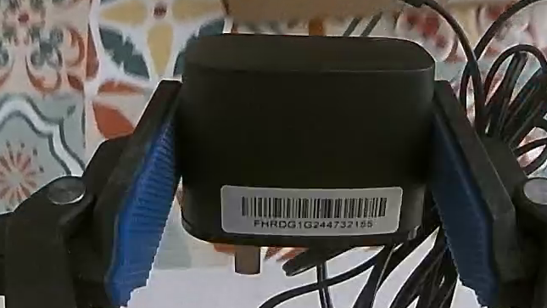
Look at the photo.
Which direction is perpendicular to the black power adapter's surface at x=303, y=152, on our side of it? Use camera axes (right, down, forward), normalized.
(-0.04, 0.25, -0.97)
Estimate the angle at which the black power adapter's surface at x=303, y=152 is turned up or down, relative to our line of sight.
down by 14°
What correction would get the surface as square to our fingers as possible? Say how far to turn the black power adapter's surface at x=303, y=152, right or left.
0°
